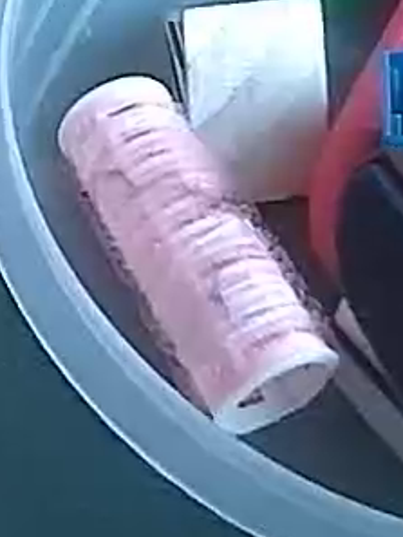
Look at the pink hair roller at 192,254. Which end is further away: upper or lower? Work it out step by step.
Ends: upper 94,90; lower 288,416
Axis, lower to upper (right, down, forward): x=-0.46, y=-0.77, z=0.45
Result: the upper end
